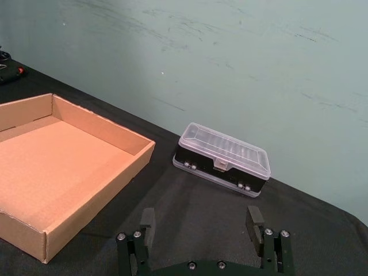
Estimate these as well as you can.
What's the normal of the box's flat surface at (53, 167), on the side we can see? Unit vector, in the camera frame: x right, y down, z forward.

x=0.31, y=-0.84, z=-0.45

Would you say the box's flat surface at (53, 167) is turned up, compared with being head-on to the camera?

Yes

